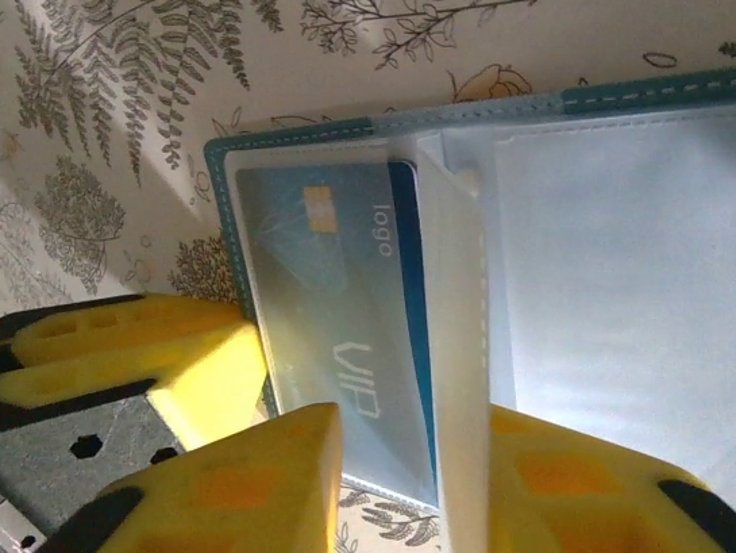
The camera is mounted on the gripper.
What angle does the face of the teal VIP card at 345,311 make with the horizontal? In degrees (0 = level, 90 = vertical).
1°
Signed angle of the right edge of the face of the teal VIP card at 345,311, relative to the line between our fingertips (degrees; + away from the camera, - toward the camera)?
-34
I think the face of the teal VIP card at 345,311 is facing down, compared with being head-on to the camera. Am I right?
yes
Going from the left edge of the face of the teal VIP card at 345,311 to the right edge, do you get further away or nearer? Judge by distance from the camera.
nearer
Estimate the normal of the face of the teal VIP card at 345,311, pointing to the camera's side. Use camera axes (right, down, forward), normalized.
[-0.59, 0.35, -0.73]
